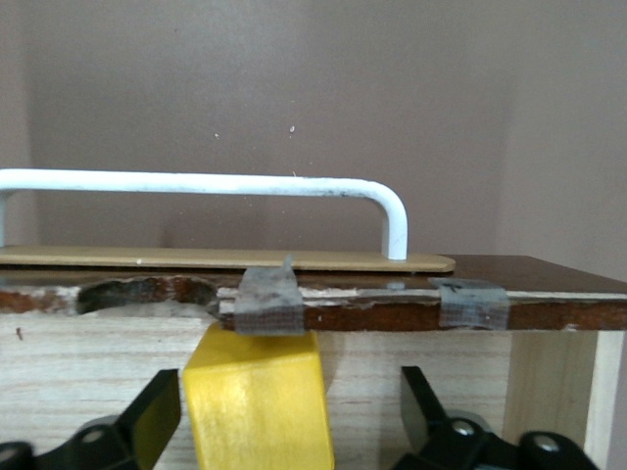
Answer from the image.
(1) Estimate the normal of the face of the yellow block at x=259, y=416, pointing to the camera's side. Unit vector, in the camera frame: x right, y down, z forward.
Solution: x=0.05, y=0.14, z=-0.99
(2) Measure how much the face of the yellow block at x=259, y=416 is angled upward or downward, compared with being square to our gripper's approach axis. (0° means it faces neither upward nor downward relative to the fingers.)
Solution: 2 degrees down
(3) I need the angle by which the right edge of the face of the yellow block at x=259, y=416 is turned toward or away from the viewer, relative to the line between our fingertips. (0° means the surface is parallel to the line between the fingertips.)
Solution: 2 degrees away
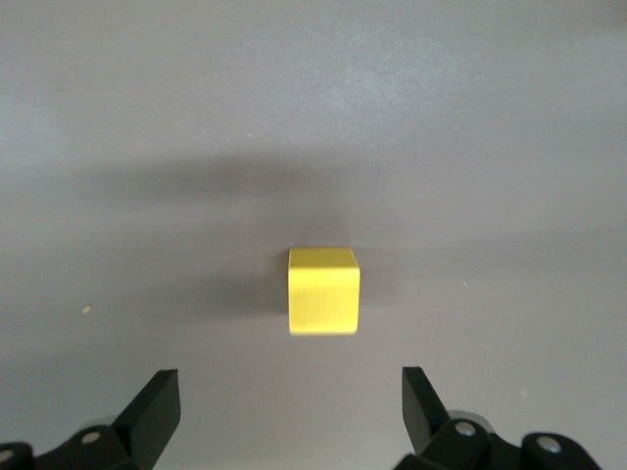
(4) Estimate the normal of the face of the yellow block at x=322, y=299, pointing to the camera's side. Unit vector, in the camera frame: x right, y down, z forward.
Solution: x=0.00, y=0.26, z=-0.97
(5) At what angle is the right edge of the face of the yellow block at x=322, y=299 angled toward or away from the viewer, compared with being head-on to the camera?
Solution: 2 degrees away
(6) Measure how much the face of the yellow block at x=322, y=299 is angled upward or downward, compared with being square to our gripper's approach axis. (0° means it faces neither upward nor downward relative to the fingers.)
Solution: 8 degrees down
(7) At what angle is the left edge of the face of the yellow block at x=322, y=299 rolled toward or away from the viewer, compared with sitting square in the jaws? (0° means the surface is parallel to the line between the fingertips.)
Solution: 0 degrees
